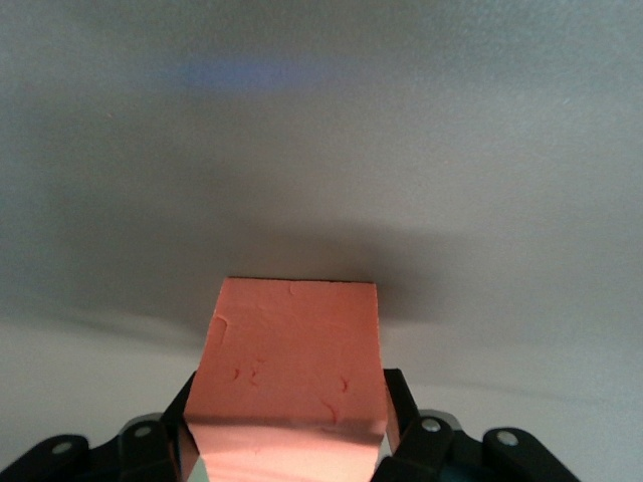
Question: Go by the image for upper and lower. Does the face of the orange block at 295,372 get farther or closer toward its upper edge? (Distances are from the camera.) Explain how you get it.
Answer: Normal (right, down, forward): (0.00, -0.79, -0.61)
Result: Farther.

